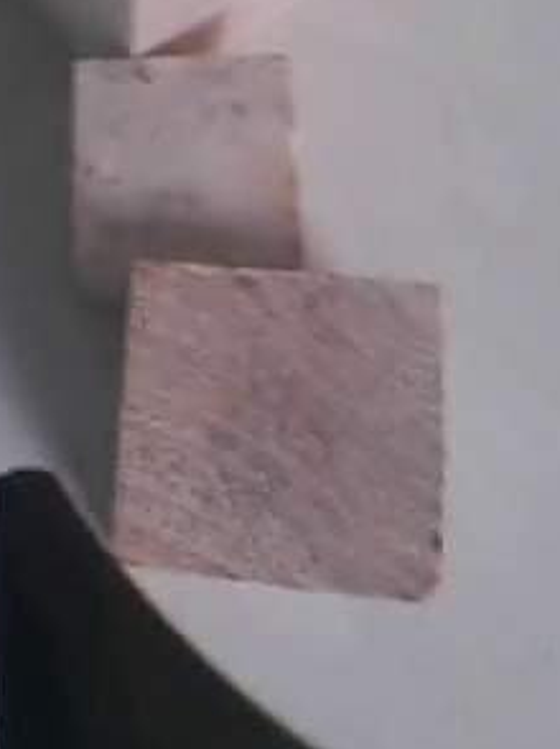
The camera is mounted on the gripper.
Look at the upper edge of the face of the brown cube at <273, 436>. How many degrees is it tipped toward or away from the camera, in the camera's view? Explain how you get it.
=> Normal (right, down, forward): x=0.11, y=-0.12, z=-0.99
Result: away by 4°
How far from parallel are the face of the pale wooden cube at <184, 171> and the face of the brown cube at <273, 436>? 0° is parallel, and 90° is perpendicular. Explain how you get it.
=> Normal (right, down, forward): x=0.10, y=-0.13, z=-0.99
Other normal: x=0.11, y=-0.12, z=-0.99
Result: 1°
